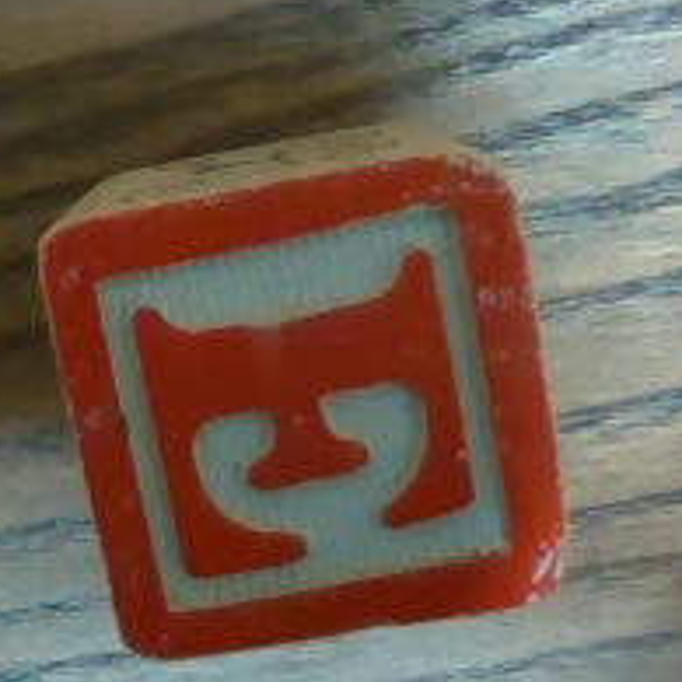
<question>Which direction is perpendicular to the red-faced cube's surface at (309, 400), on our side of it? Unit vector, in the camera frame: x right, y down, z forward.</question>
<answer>x=0.09, y=0.24, z=-0.97</answer>
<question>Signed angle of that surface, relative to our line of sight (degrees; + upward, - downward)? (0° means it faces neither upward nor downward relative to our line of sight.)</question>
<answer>-17</answer>
